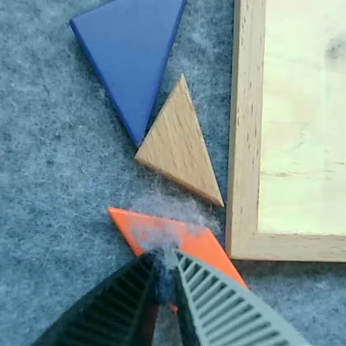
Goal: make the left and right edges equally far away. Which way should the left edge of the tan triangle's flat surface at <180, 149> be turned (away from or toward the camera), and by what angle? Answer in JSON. {"turn": "away", "degrees": 6}
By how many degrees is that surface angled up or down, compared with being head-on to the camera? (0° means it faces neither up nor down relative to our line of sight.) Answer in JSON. {"direction": "up", "degrees": 12}
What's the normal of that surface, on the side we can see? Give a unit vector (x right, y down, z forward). (0.08, -0.15, -0.99)
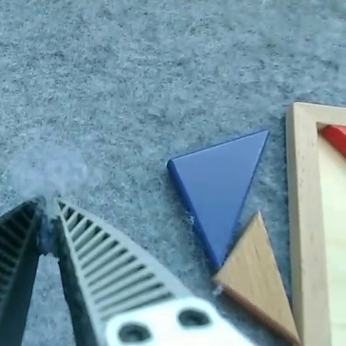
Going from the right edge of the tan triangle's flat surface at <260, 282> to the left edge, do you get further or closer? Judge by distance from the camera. closer
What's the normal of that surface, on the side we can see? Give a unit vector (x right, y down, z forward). (0.17, -0.35, -0.92)
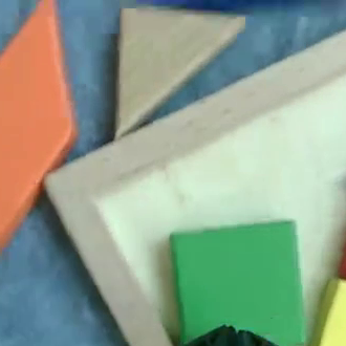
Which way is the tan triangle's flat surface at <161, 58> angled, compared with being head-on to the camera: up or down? up
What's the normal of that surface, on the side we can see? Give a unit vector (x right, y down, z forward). (0.00, -0.15, -0.99)
